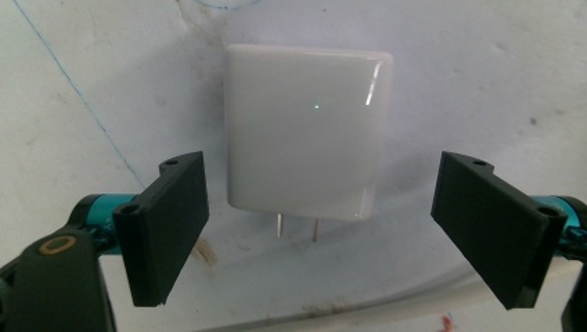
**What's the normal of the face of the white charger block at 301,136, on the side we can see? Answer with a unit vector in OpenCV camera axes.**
x=-0.11, y=0.28, z=-0.95

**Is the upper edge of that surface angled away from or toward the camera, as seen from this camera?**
Toward.

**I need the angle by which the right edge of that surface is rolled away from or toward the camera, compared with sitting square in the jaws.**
Toward by 6°.

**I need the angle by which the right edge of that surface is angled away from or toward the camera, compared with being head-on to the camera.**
Toward by 5°.

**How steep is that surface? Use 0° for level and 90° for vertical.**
3°.

